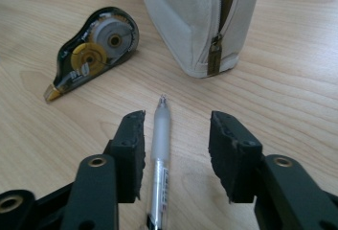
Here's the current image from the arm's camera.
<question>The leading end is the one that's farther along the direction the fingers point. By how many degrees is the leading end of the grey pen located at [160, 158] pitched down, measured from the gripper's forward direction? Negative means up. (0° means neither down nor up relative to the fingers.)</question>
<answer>-39</answer>
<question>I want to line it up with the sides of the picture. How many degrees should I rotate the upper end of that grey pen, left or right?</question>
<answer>Turn it left by 2°</answer>
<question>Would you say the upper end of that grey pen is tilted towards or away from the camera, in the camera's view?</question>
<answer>Away</answer>
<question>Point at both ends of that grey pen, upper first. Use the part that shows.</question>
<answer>[163, 95] and [157, 229]</answer>
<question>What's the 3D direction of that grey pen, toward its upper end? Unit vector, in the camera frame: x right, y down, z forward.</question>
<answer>x=0.02, y=-0.83, z=0.56</answer>
